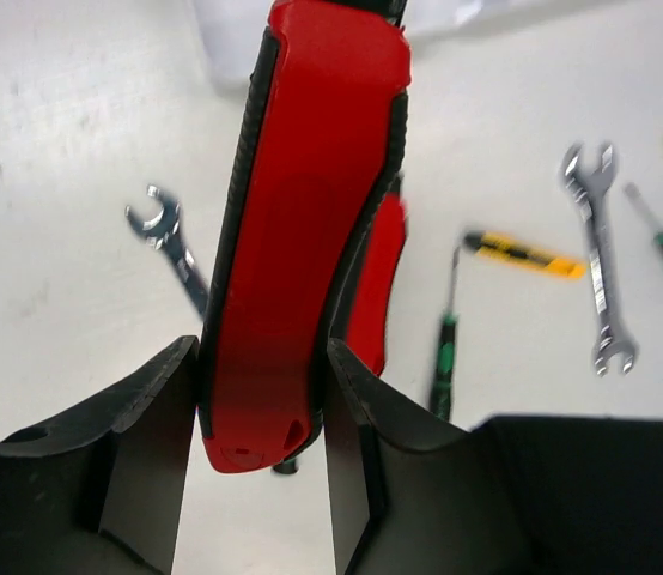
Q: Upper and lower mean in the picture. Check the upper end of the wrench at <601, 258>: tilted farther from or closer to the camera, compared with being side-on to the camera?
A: closer
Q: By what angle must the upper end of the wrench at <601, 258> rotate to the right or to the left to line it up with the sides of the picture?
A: turn it 9 degrees right
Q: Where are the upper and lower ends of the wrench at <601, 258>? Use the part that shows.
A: <582, 142> and <620, 375>
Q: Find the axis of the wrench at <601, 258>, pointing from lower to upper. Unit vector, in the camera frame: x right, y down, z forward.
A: x=-0.30, y=-0.91, z=-0.27
